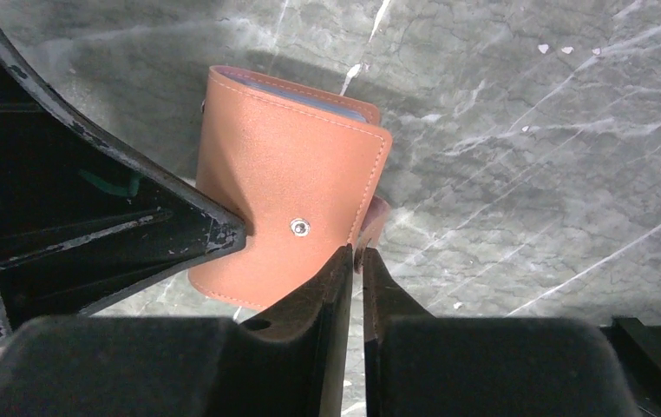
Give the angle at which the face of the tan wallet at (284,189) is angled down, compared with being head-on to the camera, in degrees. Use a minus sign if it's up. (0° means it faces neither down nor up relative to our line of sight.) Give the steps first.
Normal (right, down, forward): x=-0.14, y=0.43, z=-0.89
Result: 24
